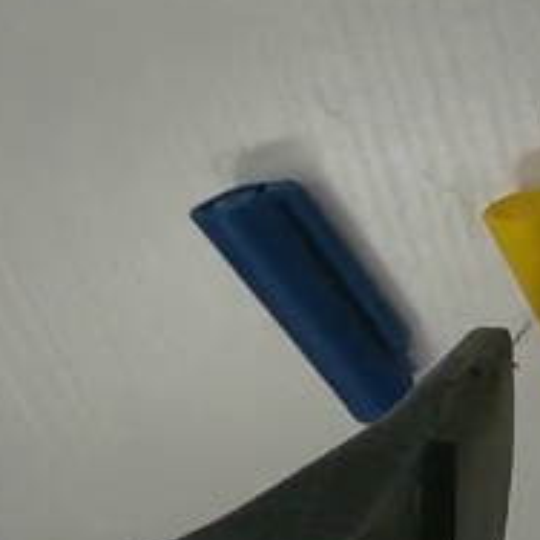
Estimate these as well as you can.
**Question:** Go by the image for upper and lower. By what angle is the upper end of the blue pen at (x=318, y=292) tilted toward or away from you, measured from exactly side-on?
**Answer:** toward me by 17°

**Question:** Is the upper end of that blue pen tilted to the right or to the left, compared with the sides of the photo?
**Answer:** to the left

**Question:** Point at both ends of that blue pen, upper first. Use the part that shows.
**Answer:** (x=236, y=180) and (x=399, y=401)

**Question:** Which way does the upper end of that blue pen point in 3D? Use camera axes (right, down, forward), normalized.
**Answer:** [-0.57, -0.79, -0.25]

